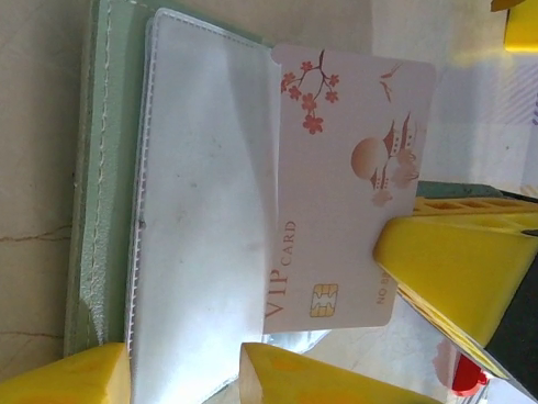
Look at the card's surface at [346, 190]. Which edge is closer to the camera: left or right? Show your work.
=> Normal (right, down, forward): [0.48, 0.23, -0.85]
Result: The left edge
